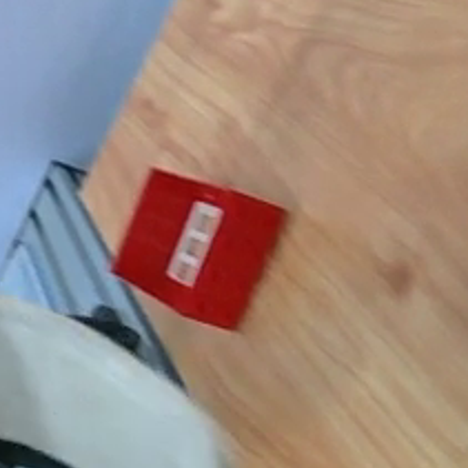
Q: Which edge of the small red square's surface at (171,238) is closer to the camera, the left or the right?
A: The right edge
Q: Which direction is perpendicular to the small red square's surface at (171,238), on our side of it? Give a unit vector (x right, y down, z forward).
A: (-0.81, -0.28, -0.51)
